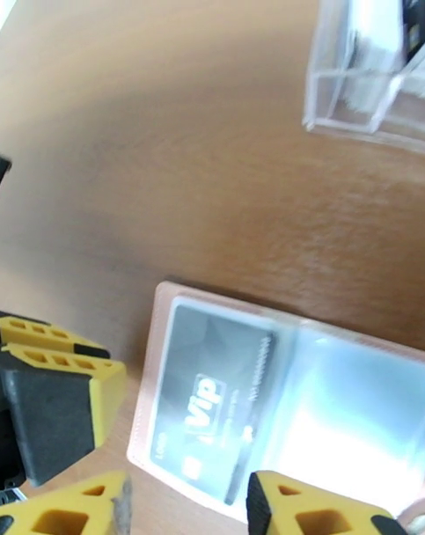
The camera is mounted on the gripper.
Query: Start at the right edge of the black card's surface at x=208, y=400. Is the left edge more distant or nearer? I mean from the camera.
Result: more distant
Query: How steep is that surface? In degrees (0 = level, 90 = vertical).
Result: 1°
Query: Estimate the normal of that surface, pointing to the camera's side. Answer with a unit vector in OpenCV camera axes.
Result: x=-0.51, y=-0.10, z=-0.85
